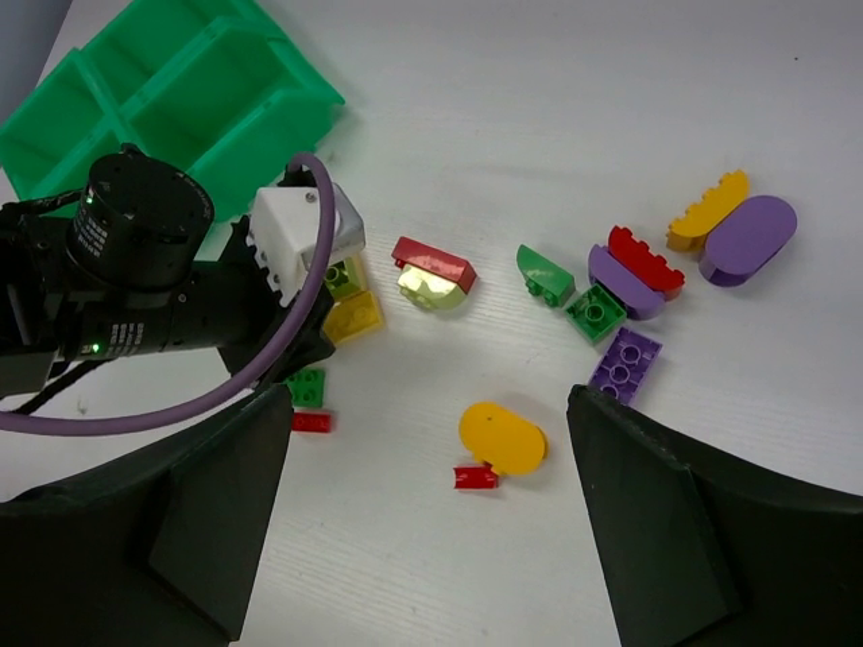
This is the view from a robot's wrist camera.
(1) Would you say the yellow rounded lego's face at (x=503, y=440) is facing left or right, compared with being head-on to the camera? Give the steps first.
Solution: Normal (right, down, forward): [-0.31, -0.23, -0.92]
Result: left
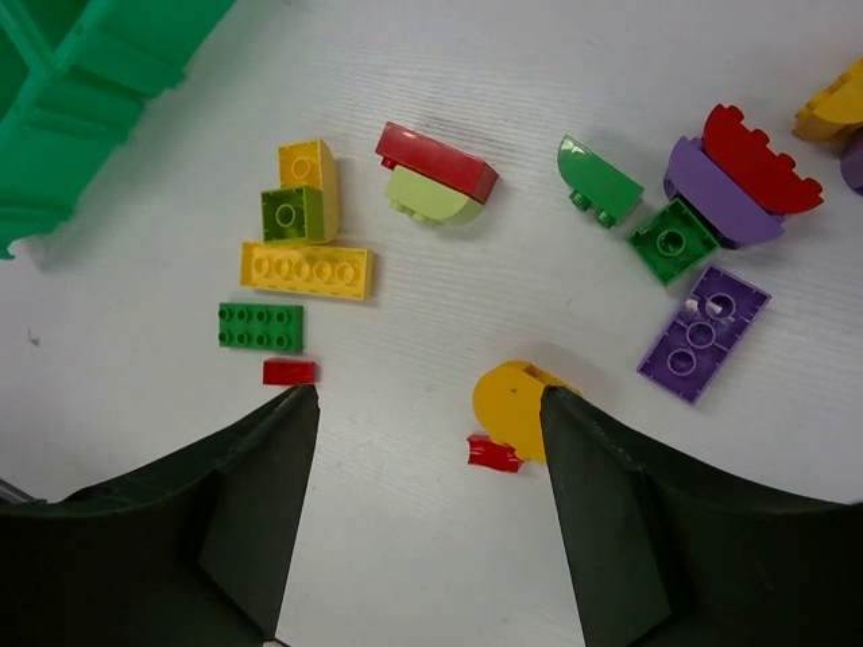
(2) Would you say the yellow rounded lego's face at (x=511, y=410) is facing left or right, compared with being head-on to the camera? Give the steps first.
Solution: Normal (right, down, forward): [-0.35, 0.05, -0.93]
Result: left
